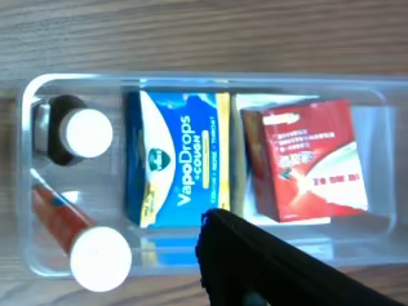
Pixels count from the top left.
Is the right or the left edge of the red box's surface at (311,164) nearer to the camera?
left
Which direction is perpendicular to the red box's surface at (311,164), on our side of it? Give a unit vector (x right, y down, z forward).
x=0.47, y=0.08, z=-0.88
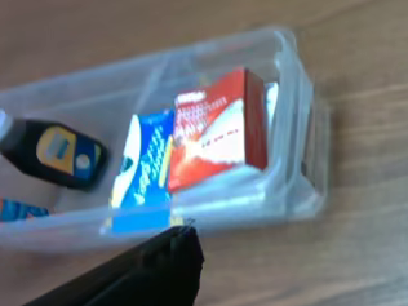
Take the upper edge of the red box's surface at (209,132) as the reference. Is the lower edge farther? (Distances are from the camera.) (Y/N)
N
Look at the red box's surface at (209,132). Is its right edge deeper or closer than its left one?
closer
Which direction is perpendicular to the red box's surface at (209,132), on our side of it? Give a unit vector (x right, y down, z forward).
x=-0.65, y=-0.36, z=-0.66
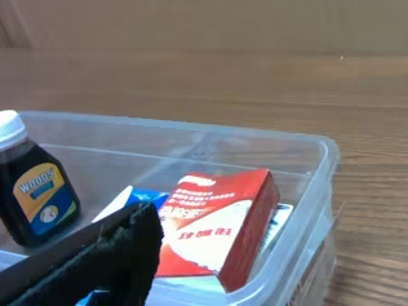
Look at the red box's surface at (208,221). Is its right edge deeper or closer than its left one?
closer
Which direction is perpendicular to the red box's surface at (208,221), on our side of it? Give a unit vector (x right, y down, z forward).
x=-0.36, y=-0.81, z=-0.46
